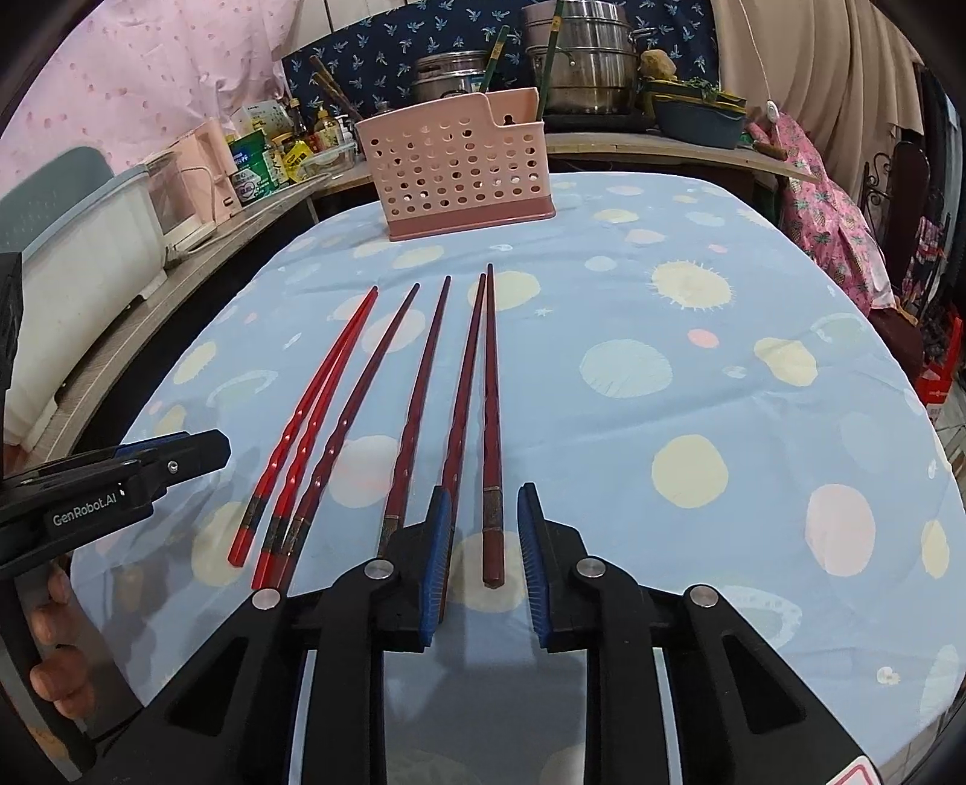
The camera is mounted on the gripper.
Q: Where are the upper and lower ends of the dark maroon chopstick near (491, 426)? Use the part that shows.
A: (490, 264) and (492, 588)
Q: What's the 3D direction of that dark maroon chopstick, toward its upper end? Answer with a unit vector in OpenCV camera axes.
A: (0.01, -0.72, 0.70)
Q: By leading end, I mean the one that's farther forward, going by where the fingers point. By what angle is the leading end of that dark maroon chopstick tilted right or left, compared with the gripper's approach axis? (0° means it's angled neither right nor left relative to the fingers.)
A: 0°
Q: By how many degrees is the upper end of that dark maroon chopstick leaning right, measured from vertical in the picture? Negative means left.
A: 0
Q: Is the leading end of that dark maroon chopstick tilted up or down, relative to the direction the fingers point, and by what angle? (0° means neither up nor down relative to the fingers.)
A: 33° up
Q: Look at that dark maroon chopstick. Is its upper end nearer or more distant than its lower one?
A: more distant
